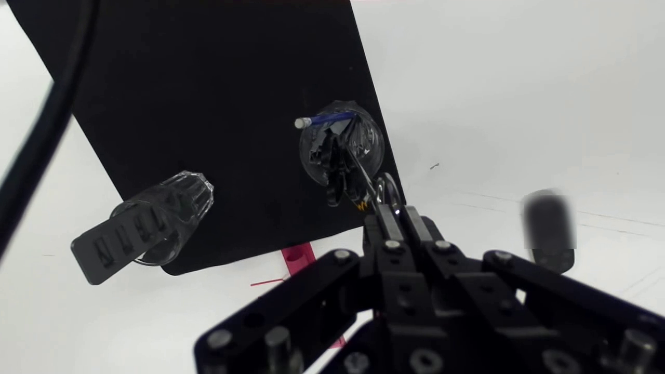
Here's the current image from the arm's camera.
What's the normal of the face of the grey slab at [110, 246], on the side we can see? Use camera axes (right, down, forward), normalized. (0.93, -0.10, -0.35)
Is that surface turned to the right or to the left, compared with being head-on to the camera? Right.
